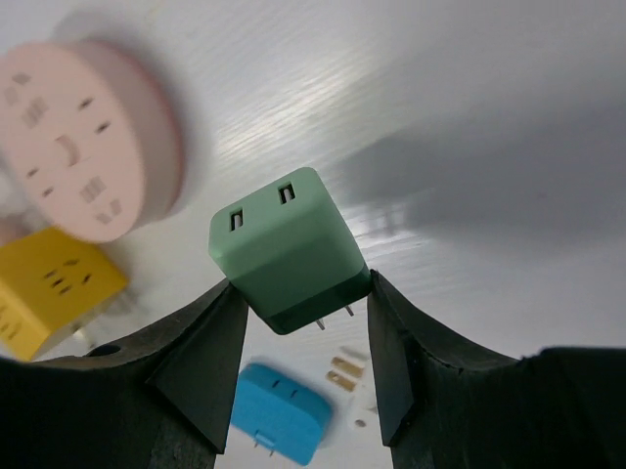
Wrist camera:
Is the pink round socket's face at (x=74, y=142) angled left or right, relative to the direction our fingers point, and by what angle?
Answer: left by 20°
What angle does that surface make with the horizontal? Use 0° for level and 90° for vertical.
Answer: 1°
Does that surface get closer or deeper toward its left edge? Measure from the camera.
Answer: deeper
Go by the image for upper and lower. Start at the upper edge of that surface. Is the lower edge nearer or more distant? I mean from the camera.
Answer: more distant
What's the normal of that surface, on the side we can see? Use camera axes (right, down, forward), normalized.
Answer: [-0.35, 0.42, -0.84]
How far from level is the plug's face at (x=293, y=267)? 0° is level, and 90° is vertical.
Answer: 30°
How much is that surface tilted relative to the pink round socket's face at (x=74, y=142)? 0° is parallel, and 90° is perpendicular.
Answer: 29°
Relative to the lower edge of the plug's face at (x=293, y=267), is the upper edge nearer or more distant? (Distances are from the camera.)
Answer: nearer
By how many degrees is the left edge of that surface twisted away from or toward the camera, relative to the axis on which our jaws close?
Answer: toward by 9°
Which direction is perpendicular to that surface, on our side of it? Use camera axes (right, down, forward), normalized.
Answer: [0.14, 0.54, -0.83]
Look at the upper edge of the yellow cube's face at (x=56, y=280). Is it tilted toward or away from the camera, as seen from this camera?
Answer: away
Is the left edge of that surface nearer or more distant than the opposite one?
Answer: nearer
